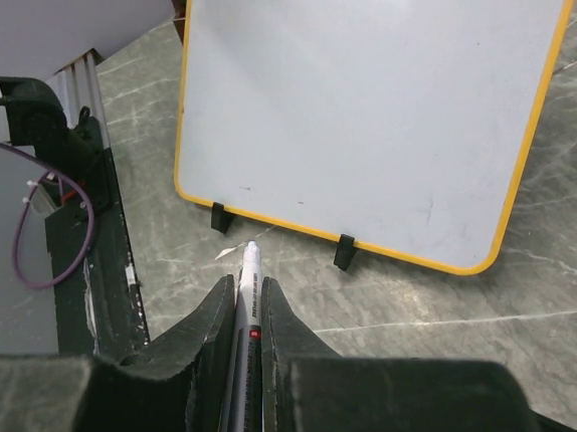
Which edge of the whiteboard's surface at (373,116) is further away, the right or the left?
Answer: left
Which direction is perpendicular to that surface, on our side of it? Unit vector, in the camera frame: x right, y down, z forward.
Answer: [-0.50, 0.10, -0.86]
